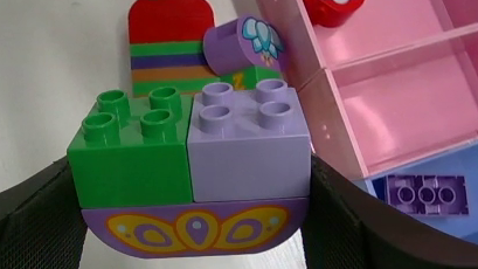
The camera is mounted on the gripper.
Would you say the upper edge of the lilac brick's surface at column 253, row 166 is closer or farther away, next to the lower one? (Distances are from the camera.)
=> Closer
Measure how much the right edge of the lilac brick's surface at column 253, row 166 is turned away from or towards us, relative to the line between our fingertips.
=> 1 degree towards
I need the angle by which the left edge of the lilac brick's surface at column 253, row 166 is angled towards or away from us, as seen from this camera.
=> 3 degrees towards
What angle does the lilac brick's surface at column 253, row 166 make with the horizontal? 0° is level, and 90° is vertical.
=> 34 degrees
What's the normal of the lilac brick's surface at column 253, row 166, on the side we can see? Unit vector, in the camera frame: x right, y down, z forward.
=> (0.02, 0.40, -0.92)
